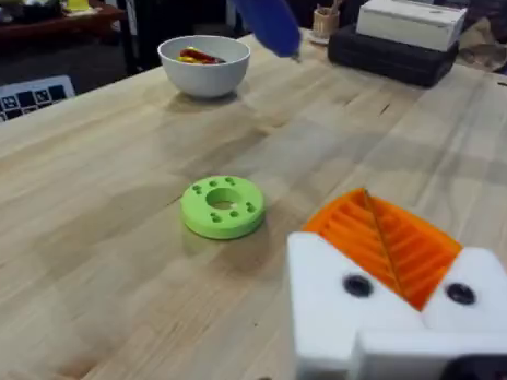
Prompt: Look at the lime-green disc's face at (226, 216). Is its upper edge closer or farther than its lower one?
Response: farther

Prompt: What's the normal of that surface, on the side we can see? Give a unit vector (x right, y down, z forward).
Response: x=0.03, y=-0.79, z=-0.61

